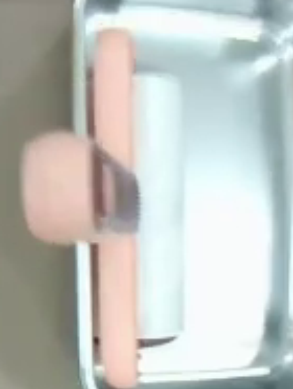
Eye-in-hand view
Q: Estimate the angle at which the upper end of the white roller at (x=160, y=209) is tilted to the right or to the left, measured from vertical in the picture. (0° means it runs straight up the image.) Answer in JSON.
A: {"direction": "left", "degrees": 1}
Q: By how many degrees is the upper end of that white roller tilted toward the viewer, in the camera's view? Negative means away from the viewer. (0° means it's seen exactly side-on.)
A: -3
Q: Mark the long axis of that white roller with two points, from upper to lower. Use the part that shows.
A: (x=156, y=73) and (x=161, y=344)
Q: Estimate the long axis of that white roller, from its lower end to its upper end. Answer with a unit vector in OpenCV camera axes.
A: x=-0.02, y=-1.00, z=0.07
